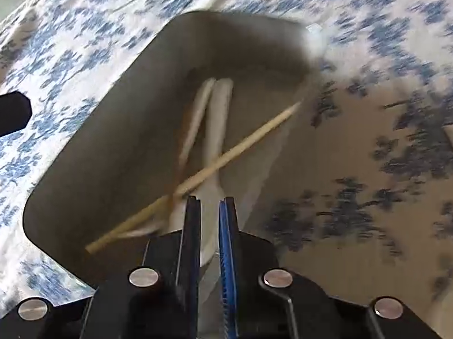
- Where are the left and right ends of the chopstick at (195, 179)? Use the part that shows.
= (87, 252) and (301, 104)
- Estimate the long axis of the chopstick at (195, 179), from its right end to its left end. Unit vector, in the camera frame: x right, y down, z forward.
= [-0.81, 0.57, -0.15]
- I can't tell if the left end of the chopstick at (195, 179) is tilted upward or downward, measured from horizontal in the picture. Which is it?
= down
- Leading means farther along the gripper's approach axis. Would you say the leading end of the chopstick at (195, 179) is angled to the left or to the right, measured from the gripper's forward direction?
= right
